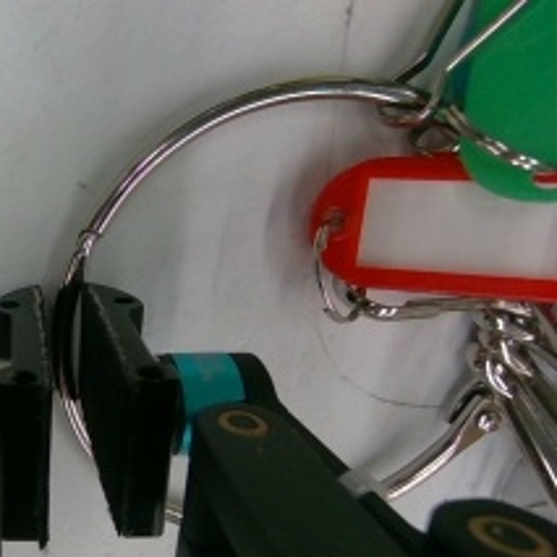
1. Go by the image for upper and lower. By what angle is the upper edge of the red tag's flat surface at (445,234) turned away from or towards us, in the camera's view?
towards by 3°
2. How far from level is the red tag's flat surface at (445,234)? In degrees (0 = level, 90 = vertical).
18°
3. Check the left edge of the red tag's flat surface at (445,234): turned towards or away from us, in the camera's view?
towards
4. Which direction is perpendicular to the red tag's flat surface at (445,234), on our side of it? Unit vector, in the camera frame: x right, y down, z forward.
[0.18, 0.10, -0.98]
